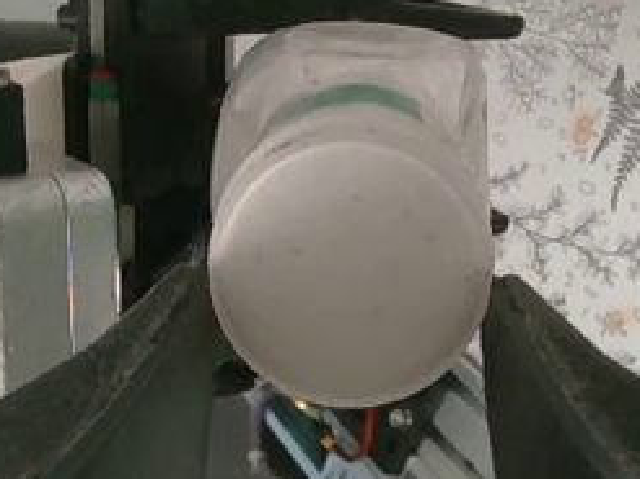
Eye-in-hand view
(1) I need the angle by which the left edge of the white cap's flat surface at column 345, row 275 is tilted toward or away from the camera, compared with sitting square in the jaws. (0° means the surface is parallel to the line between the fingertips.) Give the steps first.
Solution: Normal (right, down, forward): (-0.05, 0.40, -0.91)
Line between the fingertips: (1.00, 0.01, -0.04)
Result: 1 degree away
